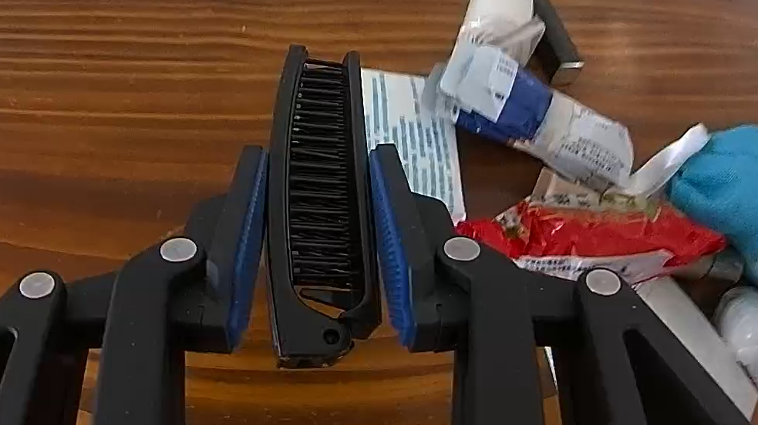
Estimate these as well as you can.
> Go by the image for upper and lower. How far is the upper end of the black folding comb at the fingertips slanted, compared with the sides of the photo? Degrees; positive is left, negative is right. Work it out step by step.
Ends: upper (320,45); lower (321,367)
Result: 0
